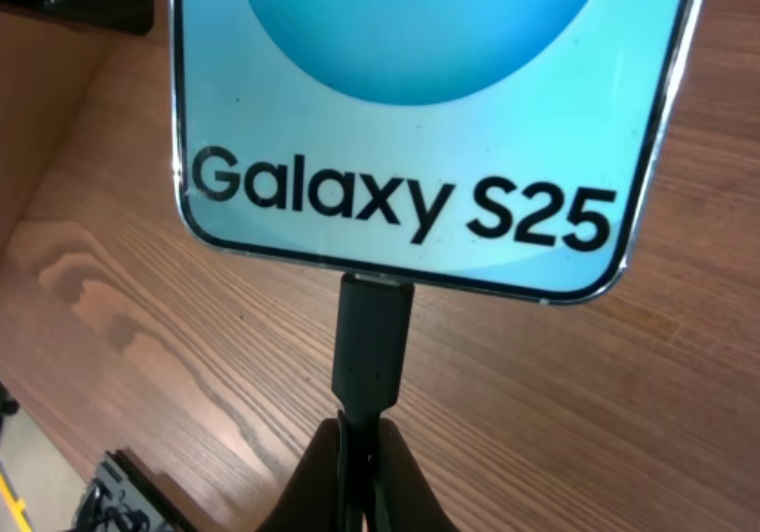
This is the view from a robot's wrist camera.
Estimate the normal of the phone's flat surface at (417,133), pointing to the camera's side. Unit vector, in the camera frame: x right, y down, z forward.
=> x=-0.13, y=0.26, z=-0.96
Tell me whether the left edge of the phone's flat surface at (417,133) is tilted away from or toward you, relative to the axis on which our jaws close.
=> Away
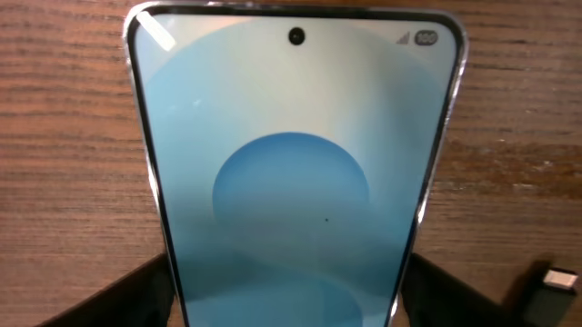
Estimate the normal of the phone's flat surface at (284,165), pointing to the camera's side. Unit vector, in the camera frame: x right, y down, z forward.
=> x=0.02, y=0.41, z=-0.91
